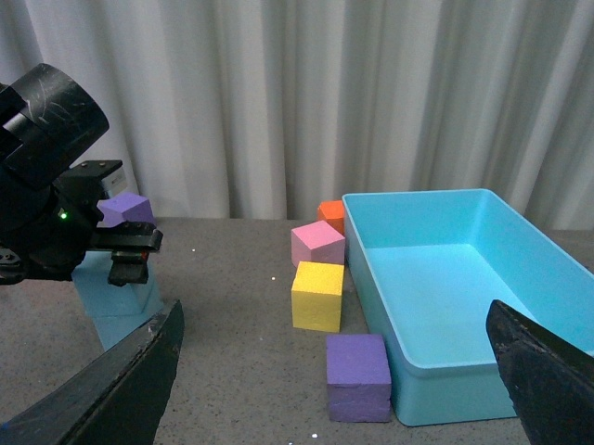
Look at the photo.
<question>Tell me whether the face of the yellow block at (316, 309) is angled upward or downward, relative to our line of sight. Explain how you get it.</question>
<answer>Normal (right, down, forward): [-0.18, 0.51, -0.84]
Result: downward</answer>
